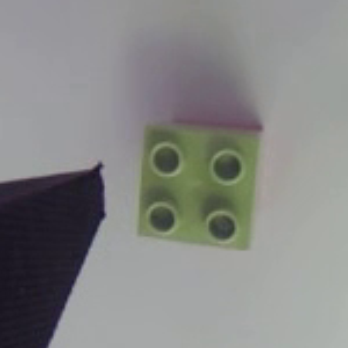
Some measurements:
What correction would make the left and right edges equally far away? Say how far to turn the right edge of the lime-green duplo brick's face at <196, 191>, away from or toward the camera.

turn it 12° away from the camera

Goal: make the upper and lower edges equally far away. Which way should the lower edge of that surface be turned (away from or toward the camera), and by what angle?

turn it 8° toward the camera

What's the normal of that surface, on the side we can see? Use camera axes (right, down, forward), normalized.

[-0.24, 0.10, -0.96]

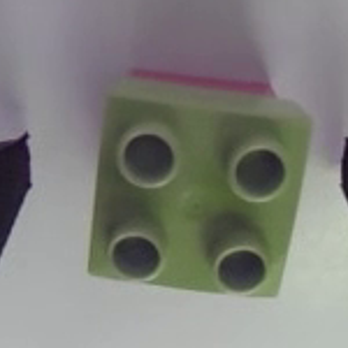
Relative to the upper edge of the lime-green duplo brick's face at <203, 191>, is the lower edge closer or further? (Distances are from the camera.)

further

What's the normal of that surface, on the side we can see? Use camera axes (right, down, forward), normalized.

[-0.09, 0.30, -0.95]

